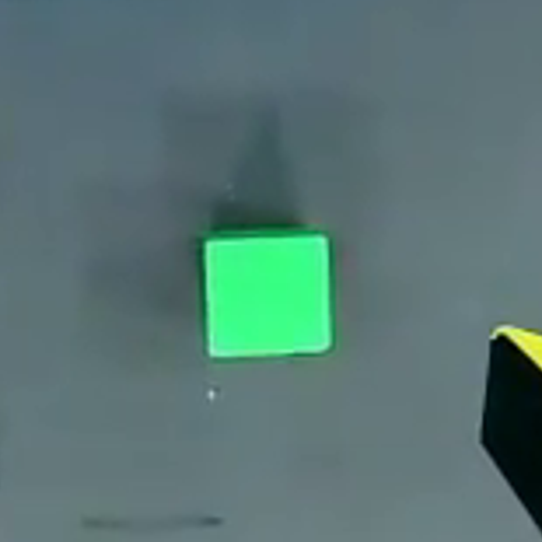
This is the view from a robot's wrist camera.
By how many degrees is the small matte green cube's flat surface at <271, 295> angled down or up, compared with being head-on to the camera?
down by 8 degrees
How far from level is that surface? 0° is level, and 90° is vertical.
1 degree
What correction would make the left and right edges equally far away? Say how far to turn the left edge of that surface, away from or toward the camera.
turn it away from the camera by 4 degrees
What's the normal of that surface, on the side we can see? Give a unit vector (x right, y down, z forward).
(0.07, 0.10, -0.99)
